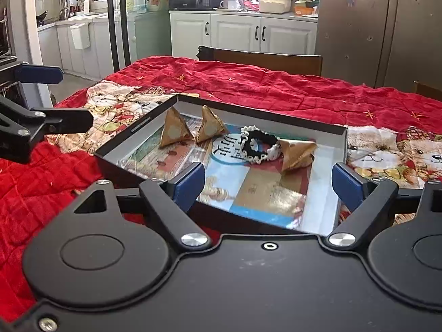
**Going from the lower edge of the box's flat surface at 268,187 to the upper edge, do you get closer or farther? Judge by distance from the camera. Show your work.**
Normal (right, down, forward): x=-0.08, y=-0.75, z=-0.66
Result: Farther

